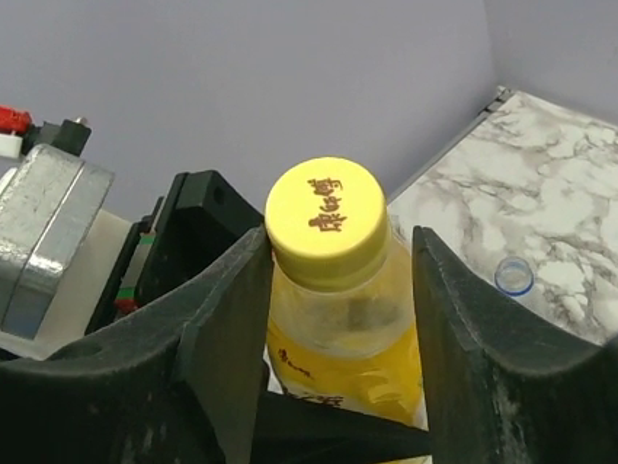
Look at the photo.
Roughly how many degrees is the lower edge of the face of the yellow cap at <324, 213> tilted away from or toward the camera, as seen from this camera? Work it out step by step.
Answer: Normal (right, down, forward): x=-0.16, y=-0.49, z=-0.86
Result: 31° toward
